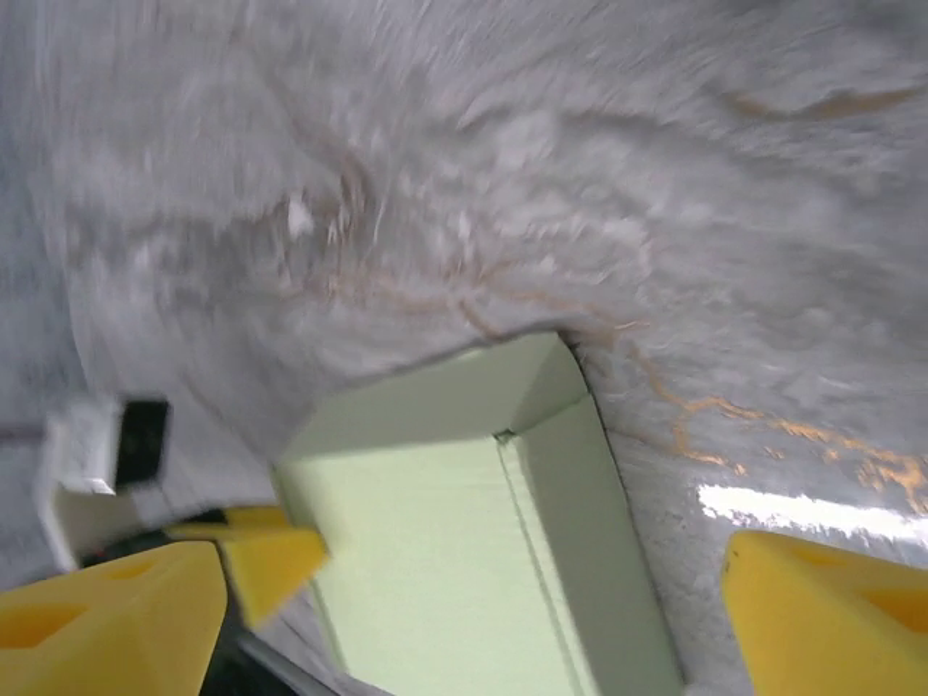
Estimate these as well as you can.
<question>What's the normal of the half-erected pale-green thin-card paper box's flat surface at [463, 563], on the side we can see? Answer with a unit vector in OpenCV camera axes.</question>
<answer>[-0.68, 0.25, -0.69]</answer>
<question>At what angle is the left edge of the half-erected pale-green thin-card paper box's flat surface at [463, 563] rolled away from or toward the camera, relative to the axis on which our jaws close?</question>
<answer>43° away</answer>
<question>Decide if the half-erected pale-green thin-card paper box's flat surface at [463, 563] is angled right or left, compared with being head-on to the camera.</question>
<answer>left</answer>
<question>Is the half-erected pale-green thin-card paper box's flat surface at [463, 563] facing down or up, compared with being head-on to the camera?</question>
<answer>down</answer>
